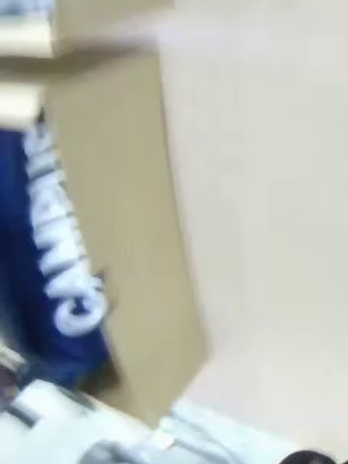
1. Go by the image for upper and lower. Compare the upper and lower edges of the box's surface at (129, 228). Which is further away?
lower
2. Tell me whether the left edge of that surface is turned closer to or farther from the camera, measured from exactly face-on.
closer
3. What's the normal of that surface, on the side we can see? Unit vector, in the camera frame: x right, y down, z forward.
[0.76, 0.20, -0.62]
